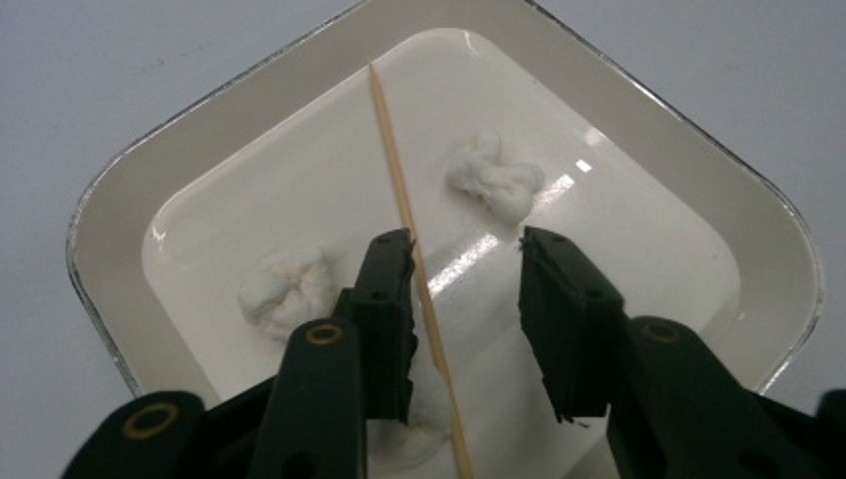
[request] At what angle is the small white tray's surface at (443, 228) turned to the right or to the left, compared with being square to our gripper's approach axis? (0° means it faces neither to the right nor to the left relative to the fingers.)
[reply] 2° to the left
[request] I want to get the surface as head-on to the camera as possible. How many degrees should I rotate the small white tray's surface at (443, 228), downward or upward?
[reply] turn it 22° downward
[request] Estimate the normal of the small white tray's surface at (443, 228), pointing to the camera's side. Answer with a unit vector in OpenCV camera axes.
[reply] (-0.03, -0.35, -0.94)
